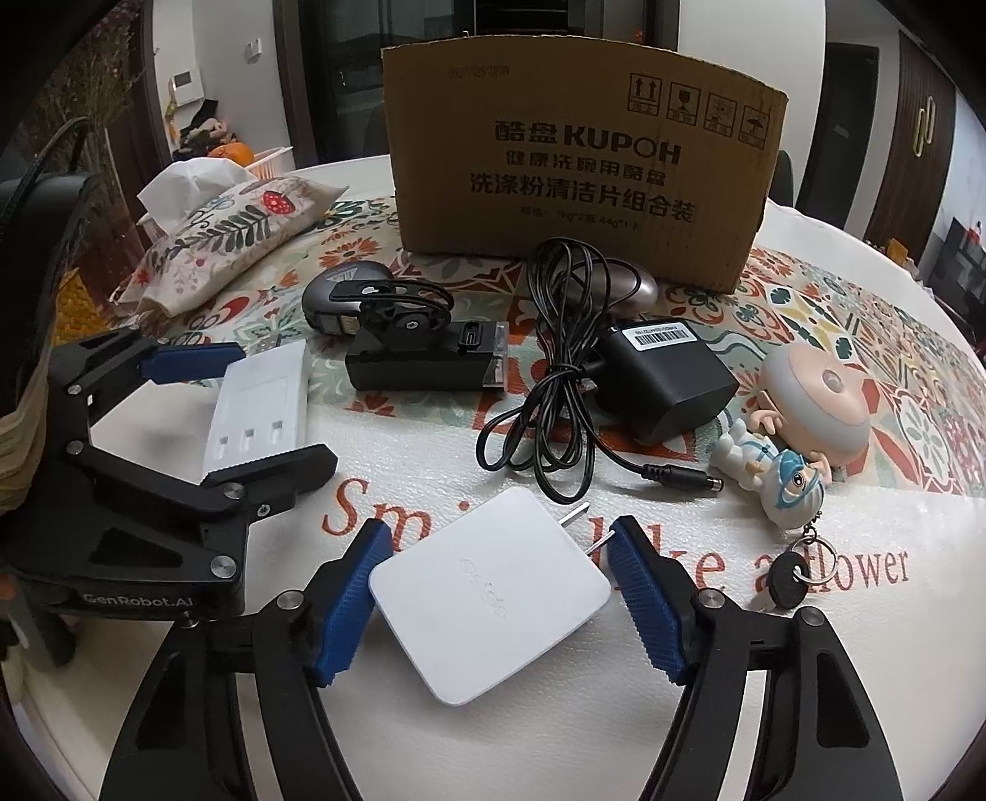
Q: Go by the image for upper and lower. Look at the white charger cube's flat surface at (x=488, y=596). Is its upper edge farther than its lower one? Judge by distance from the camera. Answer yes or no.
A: Yes
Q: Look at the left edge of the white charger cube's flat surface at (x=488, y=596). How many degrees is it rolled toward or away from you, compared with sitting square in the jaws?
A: 1 degree away from me
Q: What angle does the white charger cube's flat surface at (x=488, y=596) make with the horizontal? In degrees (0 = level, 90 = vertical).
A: 1 degree
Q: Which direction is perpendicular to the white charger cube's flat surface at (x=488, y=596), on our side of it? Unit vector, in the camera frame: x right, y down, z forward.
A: (-0.02, -0.67, -0.74)
